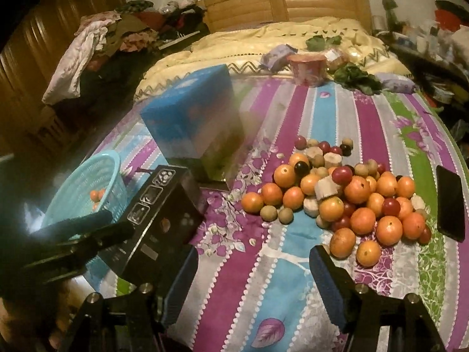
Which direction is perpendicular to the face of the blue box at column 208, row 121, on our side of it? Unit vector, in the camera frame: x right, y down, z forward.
x=0.89, y=0.10, z=-0.44
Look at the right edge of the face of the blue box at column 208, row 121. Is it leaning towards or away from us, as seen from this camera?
Away from us.
